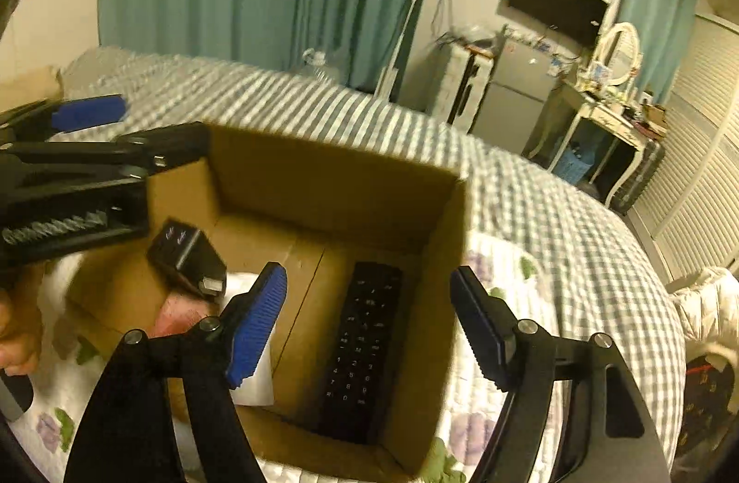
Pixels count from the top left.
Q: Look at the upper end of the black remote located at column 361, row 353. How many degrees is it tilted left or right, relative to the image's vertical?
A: Right by 12°
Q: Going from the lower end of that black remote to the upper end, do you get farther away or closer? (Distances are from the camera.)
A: Farther away
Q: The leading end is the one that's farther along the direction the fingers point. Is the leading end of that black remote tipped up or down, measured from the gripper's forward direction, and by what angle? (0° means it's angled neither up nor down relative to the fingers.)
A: Up by 30°
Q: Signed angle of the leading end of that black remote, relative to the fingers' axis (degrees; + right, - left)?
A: 12
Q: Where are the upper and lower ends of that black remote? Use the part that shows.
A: column 379, row 263 and column 341, row 440
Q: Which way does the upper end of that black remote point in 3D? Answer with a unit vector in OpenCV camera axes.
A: x=0.18, y=-0.80, z=0.58
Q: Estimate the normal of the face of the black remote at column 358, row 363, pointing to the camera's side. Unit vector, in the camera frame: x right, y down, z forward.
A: x=0.09, y=-0.57, z=-0.82
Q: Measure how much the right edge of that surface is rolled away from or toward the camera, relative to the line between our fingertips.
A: Away by 5°
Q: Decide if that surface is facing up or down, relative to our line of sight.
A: Up
